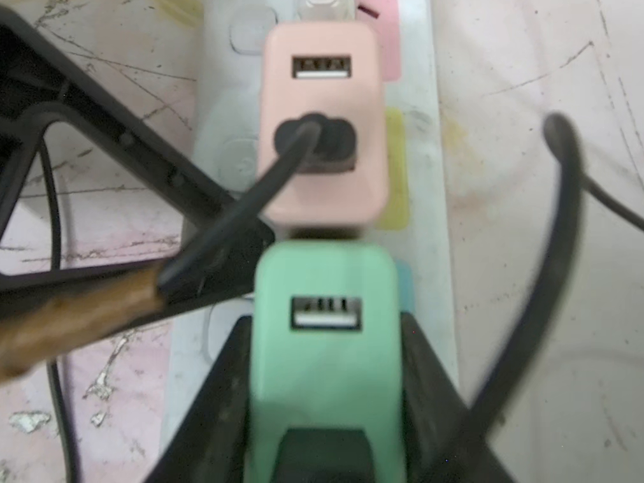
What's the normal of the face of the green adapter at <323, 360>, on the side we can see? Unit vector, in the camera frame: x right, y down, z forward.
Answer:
[0.02, 0.00, -1.00]
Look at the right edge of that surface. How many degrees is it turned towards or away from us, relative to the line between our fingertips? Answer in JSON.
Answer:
{"direction": "away", "degrees": 1}
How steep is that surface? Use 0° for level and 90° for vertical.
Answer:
1°
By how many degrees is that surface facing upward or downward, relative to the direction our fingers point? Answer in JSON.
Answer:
{"direction": "up", "degrees": 44}
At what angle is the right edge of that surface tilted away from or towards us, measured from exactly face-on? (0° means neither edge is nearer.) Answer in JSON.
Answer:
{"direction": "away", "degrees": 1}
